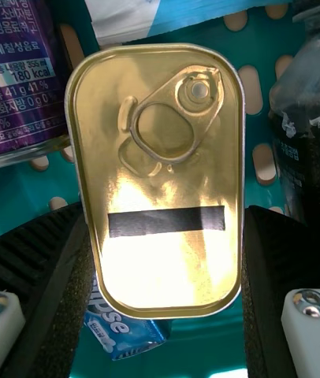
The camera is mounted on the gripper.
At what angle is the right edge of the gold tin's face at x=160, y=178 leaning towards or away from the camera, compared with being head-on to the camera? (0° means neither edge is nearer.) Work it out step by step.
Normal (right, down, forward): x=-0.08, y=0.31, z=-0.95
Result: 5° towards the camera
